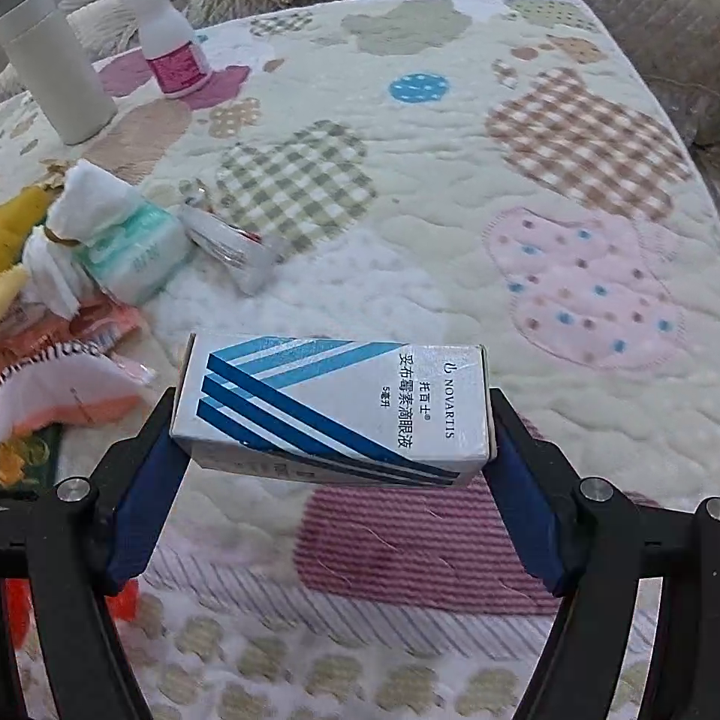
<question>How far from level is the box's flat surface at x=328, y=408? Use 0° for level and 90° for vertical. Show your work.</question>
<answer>Normal (right, down, forward): [0.01, -0.41, -0.91]
Up: [-0.17, -0.44, -0.88]
Result: 11°.</answer>
